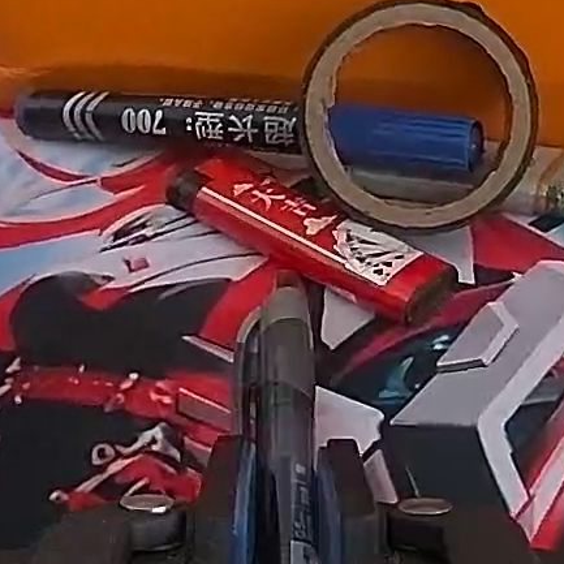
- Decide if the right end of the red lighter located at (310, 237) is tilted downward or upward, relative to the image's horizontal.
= down
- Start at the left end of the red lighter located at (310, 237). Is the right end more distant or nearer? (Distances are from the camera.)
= nearer
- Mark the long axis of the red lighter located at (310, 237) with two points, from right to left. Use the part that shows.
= (444, 306) and (176, 167)
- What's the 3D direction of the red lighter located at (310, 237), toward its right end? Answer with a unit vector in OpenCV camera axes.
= x=0.70, y=0.40, z=-0.59
